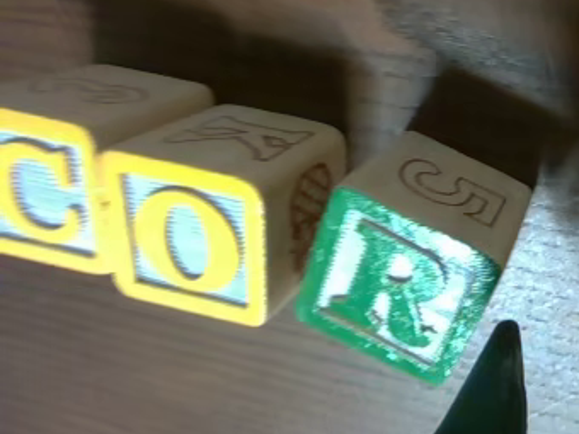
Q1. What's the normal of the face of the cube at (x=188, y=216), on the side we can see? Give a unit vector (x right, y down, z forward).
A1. x=-0.51, y=0.41, z=-0.75

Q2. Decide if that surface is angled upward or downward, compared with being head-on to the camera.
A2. down

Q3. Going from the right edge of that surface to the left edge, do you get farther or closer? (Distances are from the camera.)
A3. farther

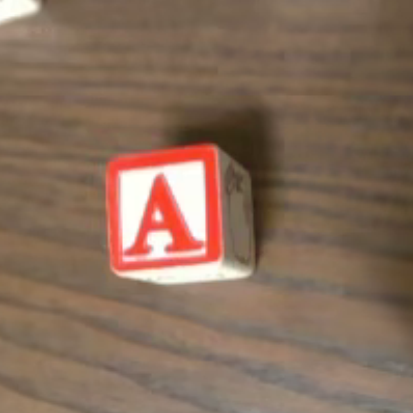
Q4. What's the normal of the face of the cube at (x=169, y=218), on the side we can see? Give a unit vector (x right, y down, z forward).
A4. x=-0.34, y=-0.18, z=-0.92

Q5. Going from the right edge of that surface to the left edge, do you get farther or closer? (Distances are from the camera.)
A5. farther

